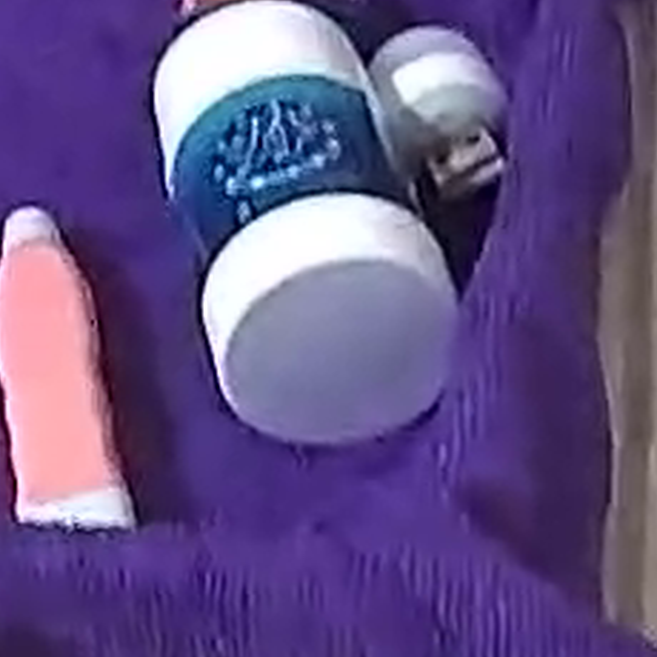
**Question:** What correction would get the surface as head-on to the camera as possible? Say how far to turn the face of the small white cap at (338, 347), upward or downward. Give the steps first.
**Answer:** Normal (right, down, forward): (0.15, 0.59, -0.79)
Result: Turn it upward by 38°.

